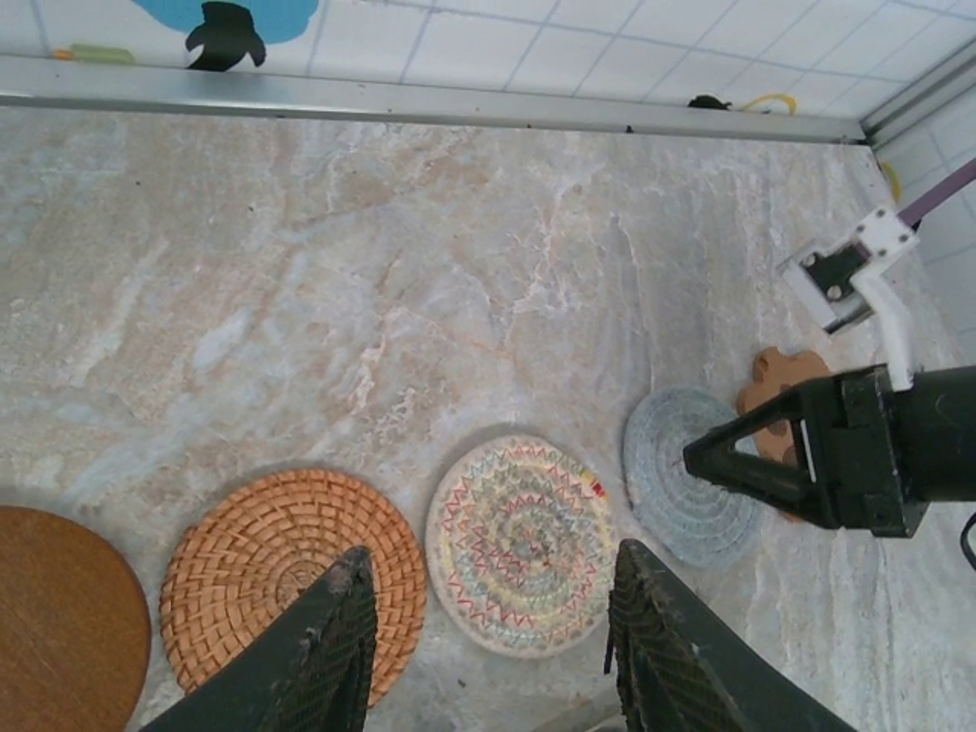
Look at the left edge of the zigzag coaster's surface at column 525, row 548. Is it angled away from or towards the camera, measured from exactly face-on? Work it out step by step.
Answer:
Normal (right, down, forward): [0.40, -0.31, -0.86]
Result: Towards.
